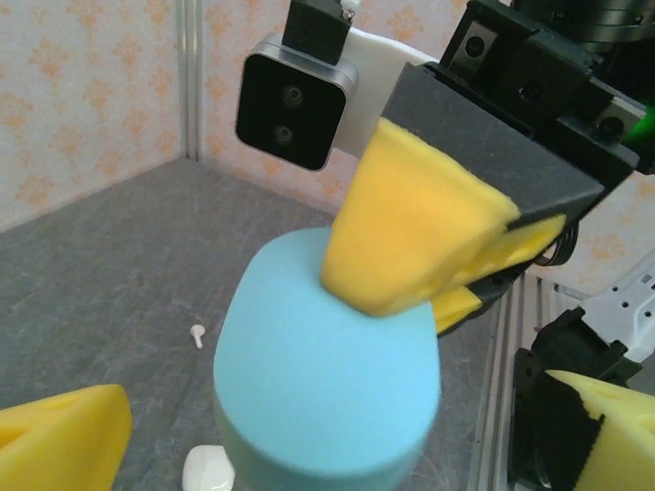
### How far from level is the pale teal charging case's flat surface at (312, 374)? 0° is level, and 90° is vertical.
8 deg.

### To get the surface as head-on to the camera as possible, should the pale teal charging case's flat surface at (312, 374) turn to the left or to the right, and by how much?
Turn it left by 6 deg.

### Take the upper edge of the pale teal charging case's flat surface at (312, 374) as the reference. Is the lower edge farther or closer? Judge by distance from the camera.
Closer.

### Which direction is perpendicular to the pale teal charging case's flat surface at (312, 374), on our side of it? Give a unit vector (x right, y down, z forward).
x=0.12, y=-0.73, z=-0.67

